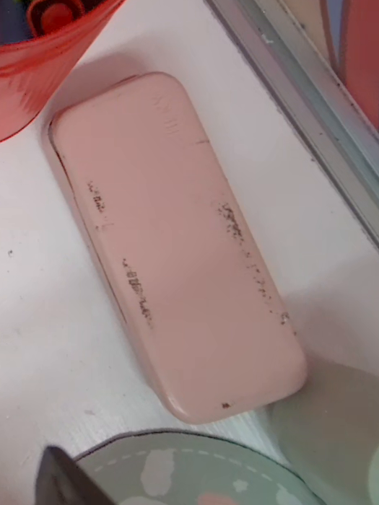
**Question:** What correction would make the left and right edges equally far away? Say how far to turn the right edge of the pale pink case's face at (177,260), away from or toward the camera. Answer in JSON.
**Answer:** {"turn": "toward", "degrees": 26}

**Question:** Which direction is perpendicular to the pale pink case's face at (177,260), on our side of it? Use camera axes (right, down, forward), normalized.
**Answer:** [0.45, -0.01, -0.89]

